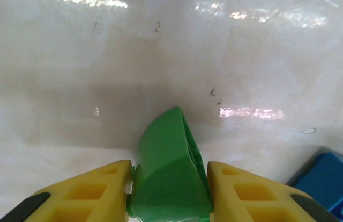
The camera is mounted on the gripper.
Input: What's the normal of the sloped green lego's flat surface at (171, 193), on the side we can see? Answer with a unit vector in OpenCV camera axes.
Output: (0.00, 0.32, -0.95)
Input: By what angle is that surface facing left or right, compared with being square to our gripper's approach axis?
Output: 0 deg.
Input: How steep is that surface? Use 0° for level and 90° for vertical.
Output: 12 deg.
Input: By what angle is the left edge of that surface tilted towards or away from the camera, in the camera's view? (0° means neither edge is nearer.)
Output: 0 deg.
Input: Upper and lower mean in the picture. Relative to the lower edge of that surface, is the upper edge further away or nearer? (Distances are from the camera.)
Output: Nearer.
